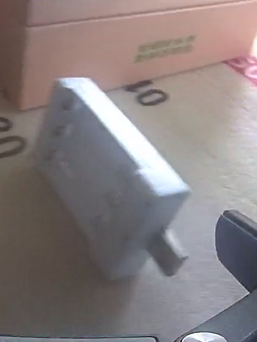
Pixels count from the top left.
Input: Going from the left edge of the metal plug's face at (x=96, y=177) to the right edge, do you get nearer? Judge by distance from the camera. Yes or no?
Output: yes
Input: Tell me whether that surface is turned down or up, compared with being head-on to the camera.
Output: down
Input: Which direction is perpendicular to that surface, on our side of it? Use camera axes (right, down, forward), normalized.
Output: x=-0.78, y=0.12, z=-0.62
